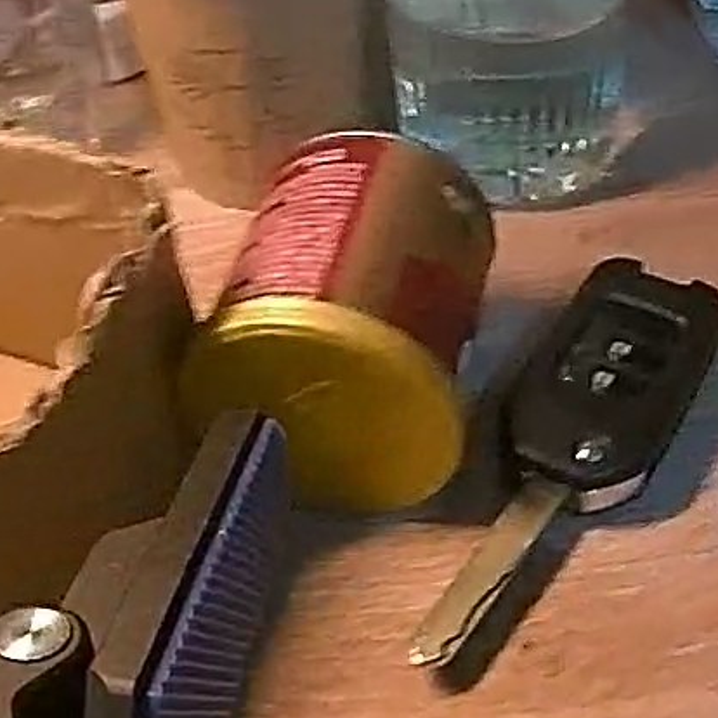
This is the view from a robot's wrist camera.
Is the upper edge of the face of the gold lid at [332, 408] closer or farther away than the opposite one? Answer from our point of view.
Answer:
Closer
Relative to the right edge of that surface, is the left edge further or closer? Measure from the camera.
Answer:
Further
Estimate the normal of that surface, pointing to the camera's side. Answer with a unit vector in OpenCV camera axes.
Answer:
(-0.21, 0.71, -0.67)
